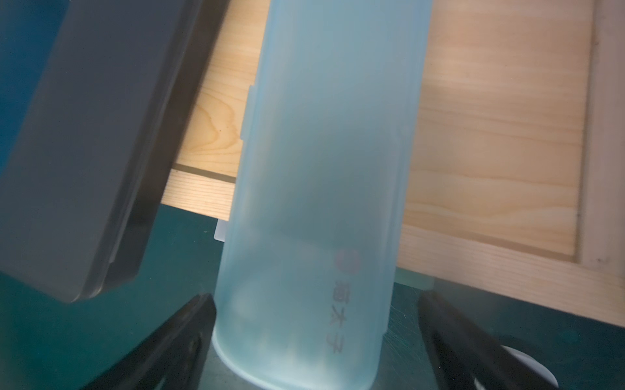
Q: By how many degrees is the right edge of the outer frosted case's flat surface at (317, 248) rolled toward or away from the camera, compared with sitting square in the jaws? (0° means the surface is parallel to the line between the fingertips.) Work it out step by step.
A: Normal (right, down, forward): (-0.09, -0.13, -0.99)
Line between the fingertips: (1.00, 0.01, 0.00)
Result: 5 degrees toward
